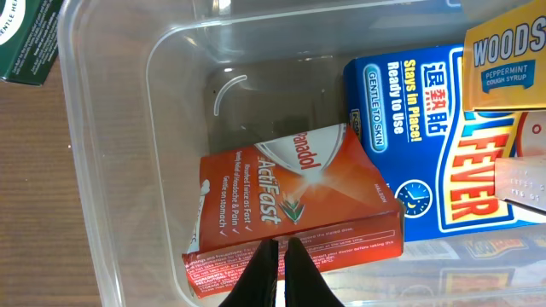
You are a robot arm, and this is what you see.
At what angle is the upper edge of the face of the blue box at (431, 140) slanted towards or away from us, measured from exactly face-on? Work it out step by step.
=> Normal (right, down, forward): x=0.00, y=0.10, z=-0.99
Result: 4° towards.
